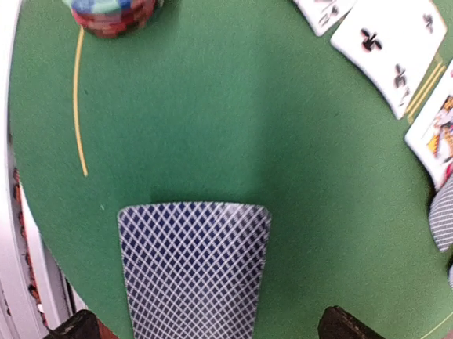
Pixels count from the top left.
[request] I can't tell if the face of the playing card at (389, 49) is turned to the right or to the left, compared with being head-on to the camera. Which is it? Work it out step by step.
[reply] Normal (right, down, forward): (0.16, 0.17, -0.97)
Result: To the right.
